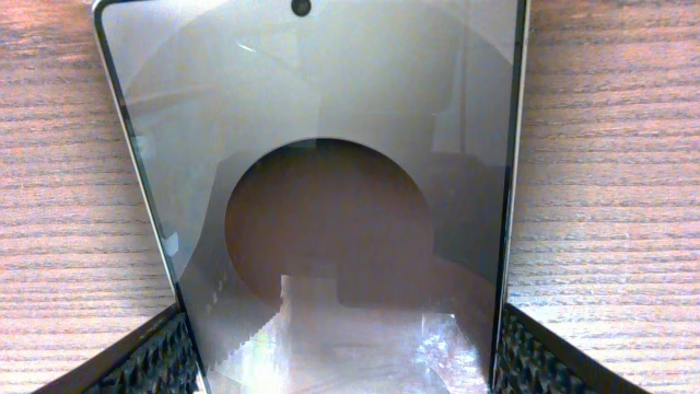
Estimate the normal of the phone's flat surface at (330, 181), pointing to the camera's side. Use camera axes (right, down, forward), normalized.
[-0.01, 0.32, -0.95]
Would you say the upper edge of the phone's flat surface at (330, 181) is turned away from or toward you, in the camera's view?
Toward me.
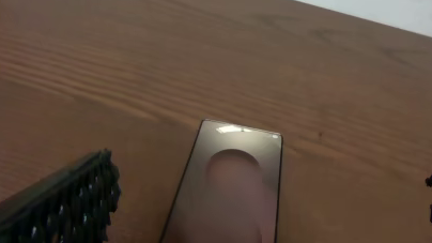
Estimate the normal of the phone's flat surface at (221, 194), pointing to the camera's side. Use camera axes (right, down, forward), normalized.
[0.12, -0.70, -0.70]
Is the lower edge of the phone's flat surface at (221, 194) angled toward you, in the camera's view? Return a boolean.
True
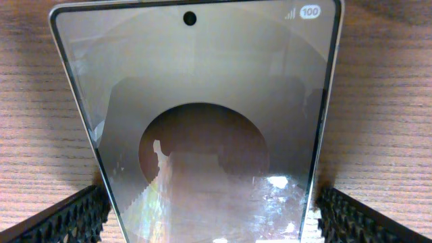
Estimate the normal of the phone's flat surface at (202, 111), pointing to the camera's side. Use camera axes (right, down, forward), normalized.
[-0.02, 0.43, -0.90]
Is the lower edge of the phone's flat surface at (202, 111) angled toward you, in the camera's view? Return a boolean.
False
